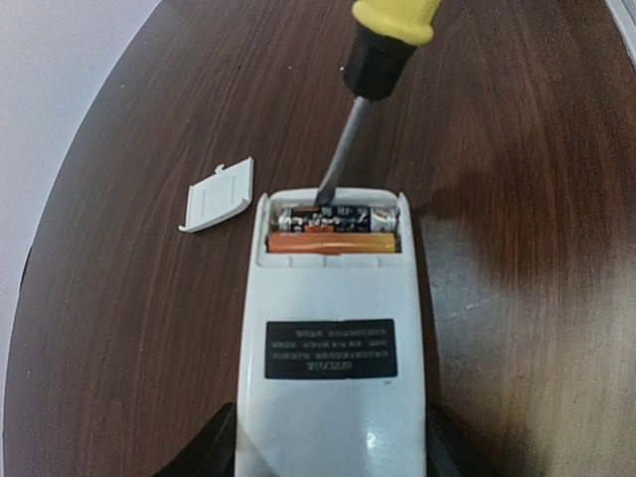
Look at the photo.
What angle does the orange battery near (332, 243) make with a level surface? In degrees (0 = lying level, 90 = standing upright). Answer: 27°
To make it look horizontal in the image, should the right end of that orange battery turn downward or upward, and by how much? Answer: Turn it 1° down
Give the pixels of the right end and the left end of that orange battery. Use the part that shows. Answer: (396, 243) and (268, 244)
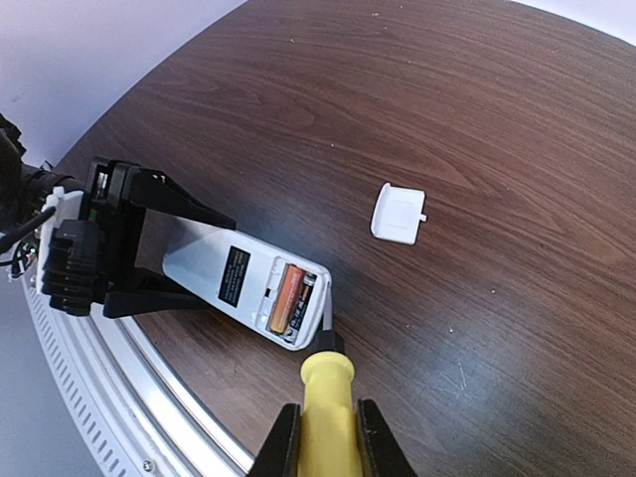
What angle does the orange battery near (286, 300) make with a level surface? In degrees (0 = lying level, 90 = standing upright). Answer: 26°
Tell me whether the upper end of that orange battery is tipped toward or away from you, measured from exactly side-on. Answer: Toward
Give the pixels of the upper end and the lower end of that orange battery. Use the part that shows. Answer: (297, 267) and (275, 333)
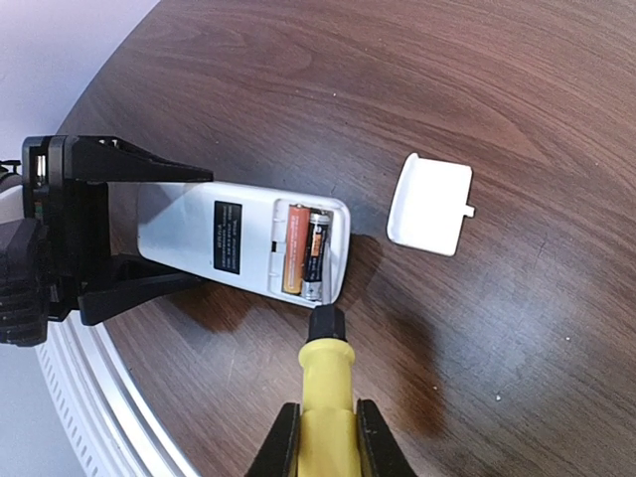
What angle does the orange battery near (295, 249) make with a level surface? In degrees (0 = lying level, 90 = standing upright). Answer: 27°
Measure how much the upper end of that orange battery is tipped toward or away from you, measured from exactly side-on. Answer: 17° toward
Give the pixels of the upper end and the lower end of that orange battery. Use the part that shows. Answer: (299, 205) and (291, 293)
